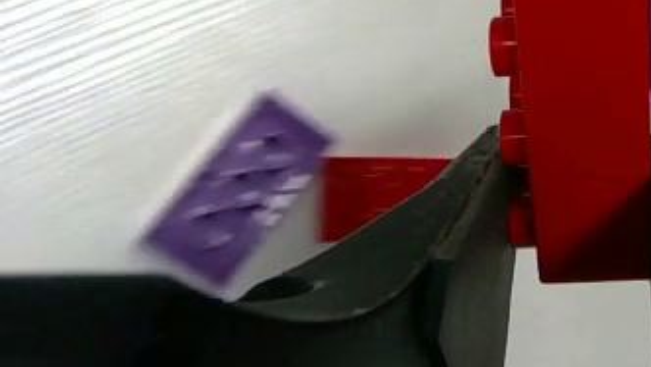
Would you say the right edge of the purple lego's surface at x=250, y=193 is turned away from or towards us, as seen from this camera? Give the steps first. Normal (right, down, forward): (0.24, 0.02, -0.97)
Result: away
